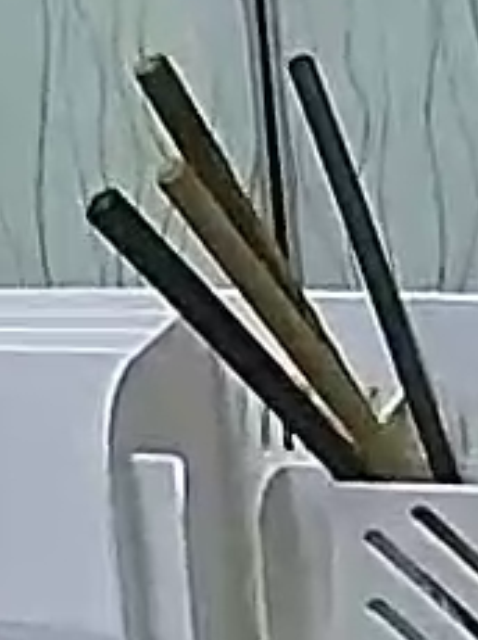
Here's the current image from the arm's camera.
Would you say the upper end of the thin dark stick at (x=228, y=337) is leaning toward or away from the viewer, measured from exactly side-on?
Toward the viewer

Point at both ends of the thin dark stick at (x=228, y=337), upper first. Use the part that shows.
(x=92, y=196) and (x=362, y=480)

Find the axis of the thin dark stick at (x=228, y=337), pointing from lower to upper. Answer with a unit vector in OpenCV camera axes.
x=-0.62, y=-0.66, z=-0.43

